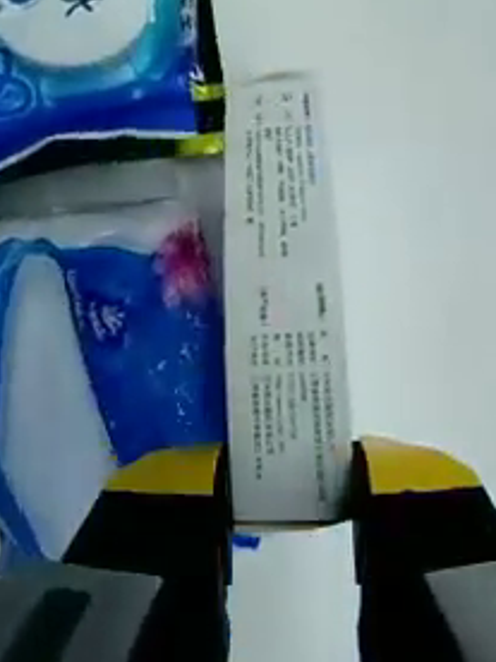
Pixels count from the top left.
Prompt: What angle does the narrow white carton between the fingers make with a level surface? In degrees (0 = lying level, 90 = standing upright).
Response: 16°.

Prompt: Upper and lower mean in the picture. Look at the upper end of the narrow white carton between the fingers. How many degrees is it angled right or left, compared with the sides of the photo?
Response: 3° left.

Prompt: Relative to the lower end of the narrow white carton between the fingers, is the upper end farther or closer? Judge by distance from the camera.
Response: Farther.

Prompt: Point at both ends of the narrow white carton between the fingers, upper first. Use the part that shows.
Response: (272, 76) and (295, 522)

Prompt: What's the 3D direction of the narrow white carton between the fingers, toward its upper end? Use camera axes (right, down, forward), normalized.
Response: (-0.03, -0.97, 0.23)

